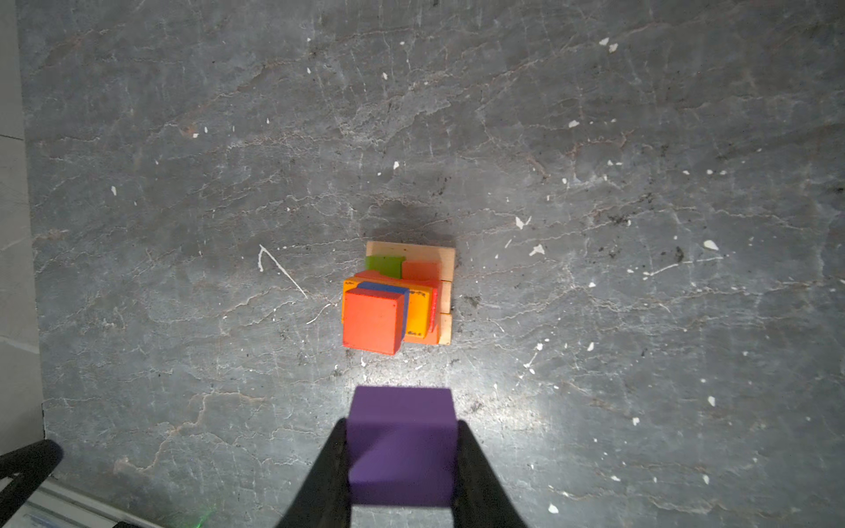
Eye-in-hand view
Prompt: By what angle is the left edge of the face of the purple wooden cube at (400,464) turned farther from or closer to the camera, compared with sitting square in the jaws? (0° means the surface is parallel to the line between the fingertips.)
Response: 0°

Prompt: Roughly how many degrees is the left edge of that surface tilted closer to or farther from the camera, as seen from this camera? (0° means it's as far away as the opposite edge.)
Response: 0°

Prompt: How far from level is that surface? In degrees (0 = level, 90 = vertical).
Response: 15°

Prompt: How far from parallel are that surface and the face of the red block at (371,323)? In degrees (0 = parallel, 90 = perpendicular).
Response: 16°

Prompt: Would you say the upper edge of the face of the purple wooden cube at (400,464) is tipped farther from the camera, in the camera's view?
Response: no

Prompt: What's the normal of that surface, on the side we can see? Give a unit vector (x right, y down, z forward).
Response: (0.07, 0.15, -0.99)

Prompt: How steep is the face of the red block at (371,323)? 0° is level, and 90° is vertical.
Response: 1°

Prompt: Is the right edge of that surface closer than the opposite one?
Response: yes

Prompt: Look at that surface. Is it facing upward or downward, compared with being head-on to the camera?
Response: downward

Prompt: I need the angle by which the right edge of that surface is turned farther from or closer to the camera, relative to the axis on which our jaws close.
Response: closer to the camera by 15°

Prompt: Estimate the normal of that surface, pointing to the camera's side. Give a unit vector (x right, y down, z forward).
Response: (-0.20, 0.11, -0.97)

